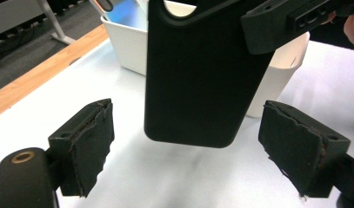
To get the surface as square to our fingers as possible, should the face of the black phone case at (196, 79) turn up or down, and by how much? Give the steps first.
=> Normal (right, down, forward): (-0.06, 0.60, -0.80)
Fingers: (-0.04, -0.30, 0.95)
Result: Turn it up by 20°
